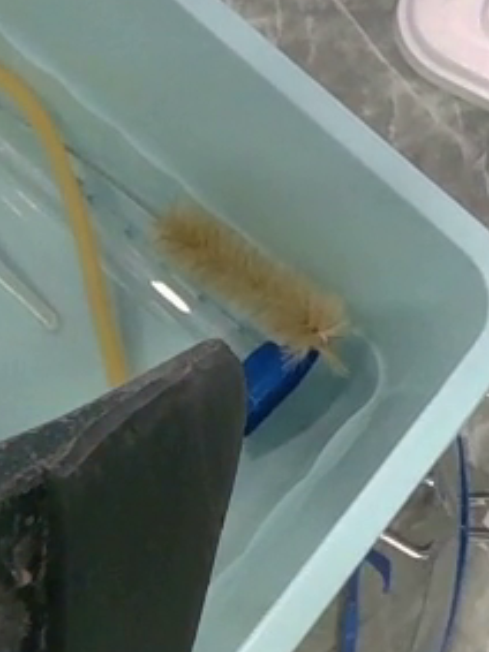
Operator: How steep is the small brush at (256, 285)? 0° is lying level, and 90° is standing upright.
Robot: 19°
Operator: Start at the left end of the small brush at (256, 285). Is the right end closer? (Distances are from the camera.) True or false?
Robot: True
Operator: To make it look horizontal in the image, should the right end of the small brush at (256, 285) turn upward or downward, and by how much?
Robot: Turn it 36° up
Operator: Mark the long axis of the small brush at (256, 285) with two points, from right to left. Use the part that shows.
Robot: (349, 351) and (161, 216)
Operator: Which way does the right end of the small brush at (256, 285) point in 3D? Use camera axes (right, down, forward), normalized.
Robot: [0.73, 0.56, -0.40]
